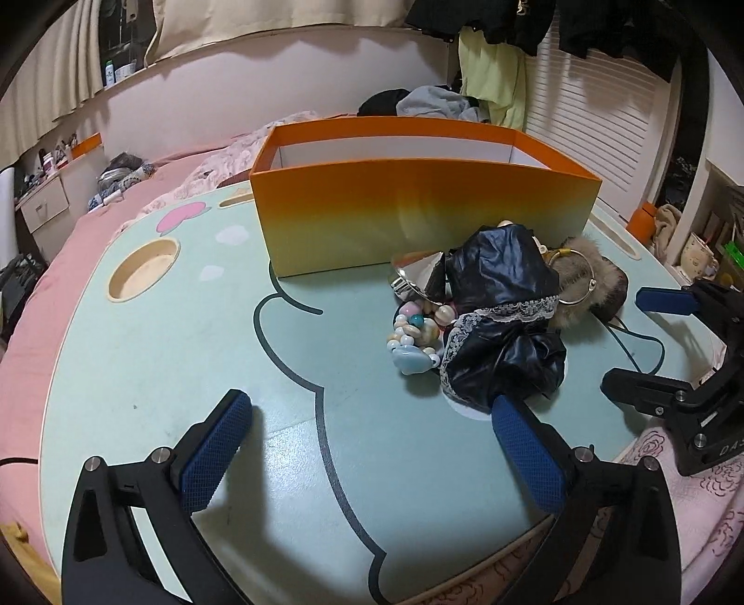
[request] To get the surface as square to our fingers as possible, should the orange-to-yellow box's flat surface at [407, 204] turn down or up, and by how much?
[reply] Turn it up by 34°
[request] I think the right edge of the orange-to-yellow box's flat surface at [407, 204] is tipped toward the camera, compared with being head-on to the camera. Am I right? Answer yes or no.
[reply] No
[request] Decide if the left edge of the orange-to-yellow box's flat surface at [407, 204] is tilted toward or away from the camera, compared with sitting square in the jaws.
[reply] Toward
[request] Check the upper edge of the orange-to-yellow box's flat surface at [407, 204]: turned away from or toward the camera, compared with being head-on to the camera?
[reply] Toward
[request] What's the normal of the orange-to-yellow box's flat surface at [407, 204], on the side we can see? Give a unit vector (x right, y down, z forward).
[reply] x=0.20, y=0.73, z=-0.66
